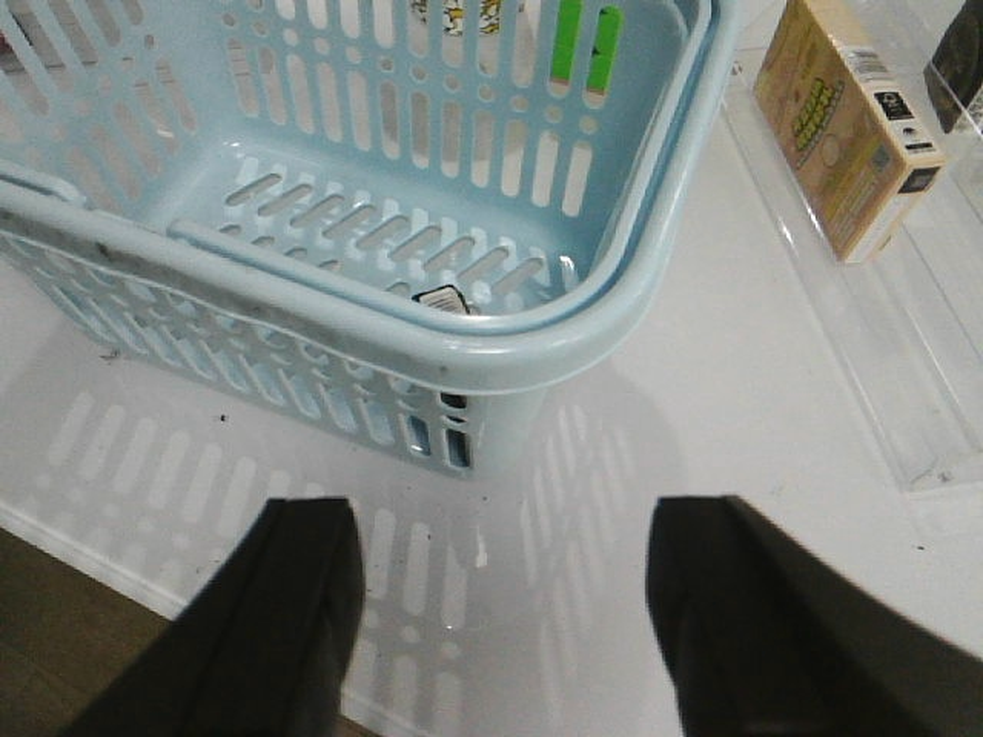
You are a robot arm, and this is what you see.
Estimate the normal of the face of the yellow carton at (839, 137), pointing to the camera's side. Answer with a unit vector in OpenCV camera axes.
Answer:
x=-0.98, y=0.14, z=-0.14
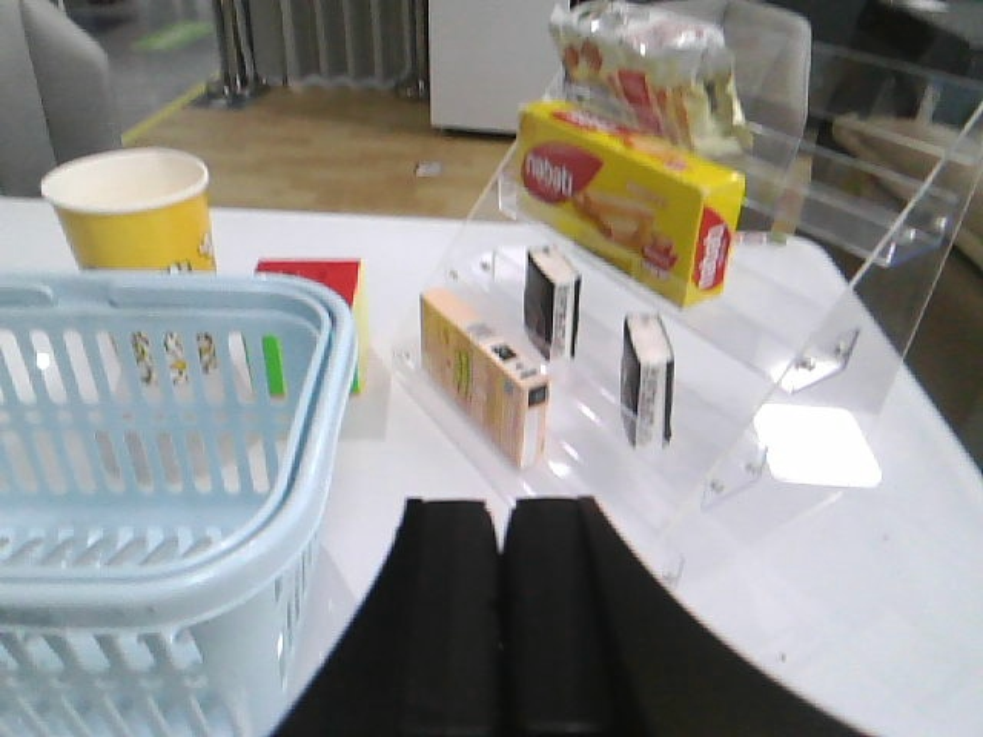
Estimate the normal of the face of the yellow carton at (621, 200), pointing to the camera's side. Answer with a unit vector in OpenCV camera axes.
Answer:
x=-0.83, y=0.33, z=-0.45
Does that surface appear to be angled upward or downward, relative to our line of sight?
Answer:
Down
